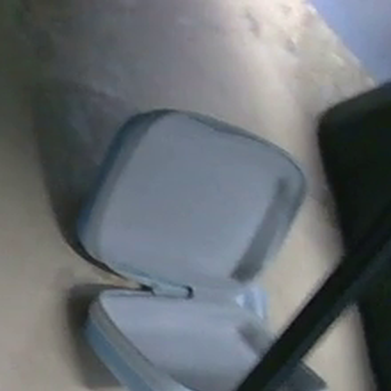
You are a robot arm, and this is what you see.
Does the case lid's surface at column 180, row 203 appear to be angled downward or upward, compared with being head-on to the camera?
down
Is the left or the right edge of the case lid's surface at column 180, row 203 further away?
right
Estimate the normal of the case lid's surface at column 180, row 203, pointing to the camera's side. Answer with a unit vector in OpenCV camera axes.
x=0.76, y=0.46, z=-0.46
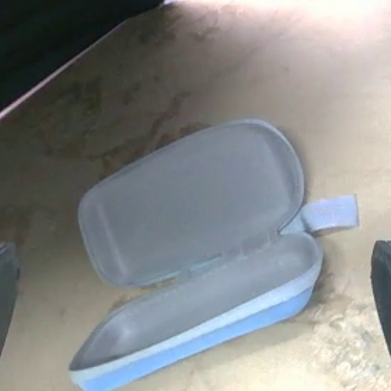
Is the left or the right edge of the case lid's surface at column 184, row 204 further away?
left
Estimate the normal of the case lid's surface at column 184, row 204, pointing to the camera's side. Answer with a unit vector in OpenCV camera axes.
x=-0.32, y=0.22, z=-0.92
